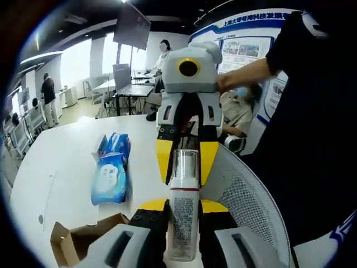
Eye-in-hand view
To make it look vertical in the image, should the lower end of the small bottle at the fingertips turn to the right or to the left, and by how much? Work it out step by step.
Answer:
Ends: lower [180, 261]; upper [185, 149]
Result: Turn it 3 degrees right.
